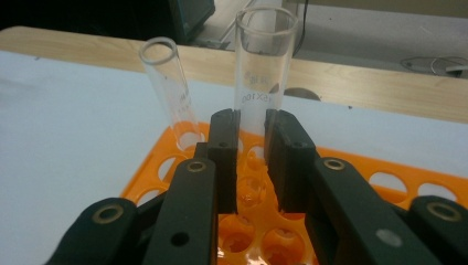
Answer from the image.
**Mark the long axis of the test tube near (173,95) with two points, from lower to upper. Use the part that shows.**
(194,146) and (151,39)

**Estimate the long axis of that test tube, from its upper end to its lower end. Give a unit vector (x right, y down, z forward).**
[0.05, 0.54, 0.84]

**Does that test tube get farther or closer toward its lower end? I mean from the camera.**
farther

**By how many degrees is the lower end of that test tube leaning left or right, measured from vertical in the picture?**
right by 22°

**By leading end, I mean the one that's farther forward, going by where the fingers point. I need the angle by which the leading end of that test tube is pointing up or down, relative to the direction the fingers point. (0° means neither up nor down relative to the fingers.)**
down by 50°

